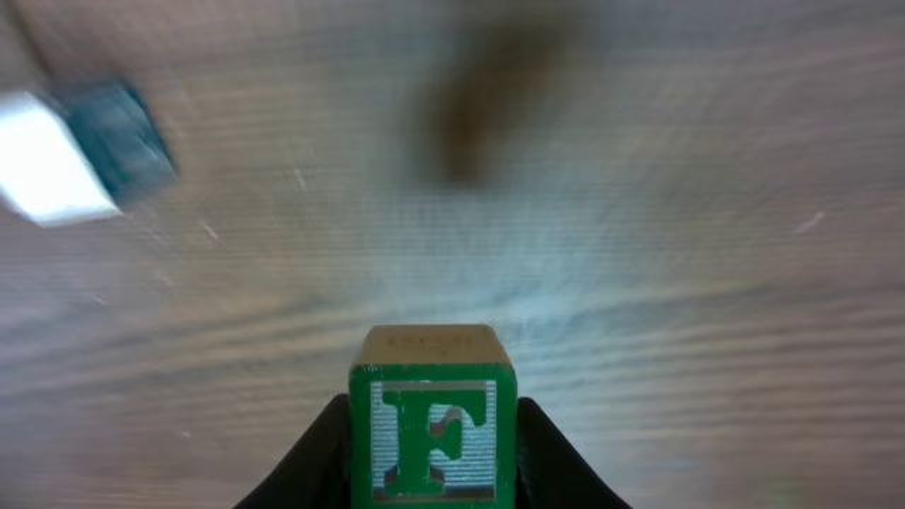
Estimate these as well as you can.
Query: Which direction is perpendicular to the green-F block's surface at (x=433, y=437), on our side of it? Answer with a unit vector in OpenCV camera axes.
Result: [0.06, 0.05, -1.00]
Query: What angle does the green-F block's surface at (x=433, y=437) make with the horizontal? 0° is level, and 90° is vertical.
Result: 29 deg
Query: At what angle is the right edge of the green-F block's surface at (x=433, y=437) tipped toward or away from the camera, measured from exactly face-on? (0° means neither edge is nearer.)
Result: Away from the camera by 1 deg
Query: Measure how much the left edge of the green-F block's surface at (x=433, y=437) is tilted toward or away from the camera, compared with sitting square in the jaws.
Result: Toward the camera by 3 deg
